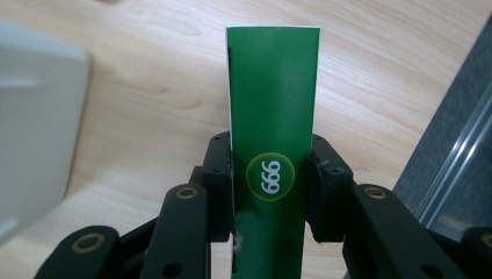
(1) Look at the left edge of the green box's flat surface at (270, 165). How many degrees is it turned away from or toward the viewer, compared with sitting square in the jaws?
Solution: 0 degrees
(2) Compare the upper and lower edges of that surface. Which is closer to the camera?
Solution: upper
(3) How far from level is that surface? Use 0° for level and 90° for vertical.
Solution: 3 degrees
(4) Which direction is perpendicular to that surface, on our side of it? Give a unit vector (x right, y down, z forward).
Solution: [0.01, 0.25, -0.97]
